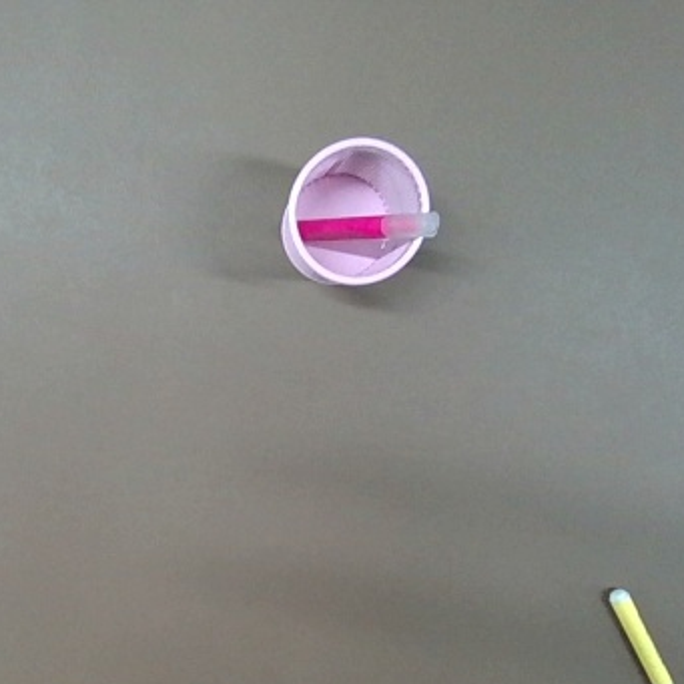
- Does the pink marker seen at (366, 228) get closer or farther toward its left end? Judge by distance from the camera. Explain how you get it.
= Ends: left (297, 231); right (438, 225)
Axis, right to left (right, down, forward): (-0.73, -0.09, 0.68)
Result: farther
